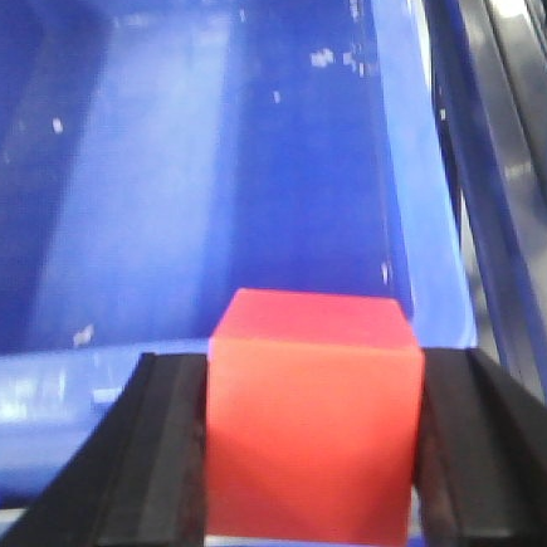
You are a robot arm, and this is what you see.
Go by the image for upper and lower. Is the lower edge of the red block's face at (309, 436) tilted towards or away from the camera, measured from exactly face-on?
away from the camera

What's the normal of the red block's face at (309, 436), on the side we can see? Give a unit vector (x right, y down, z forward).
[-0.05, 0.22, -0.97]

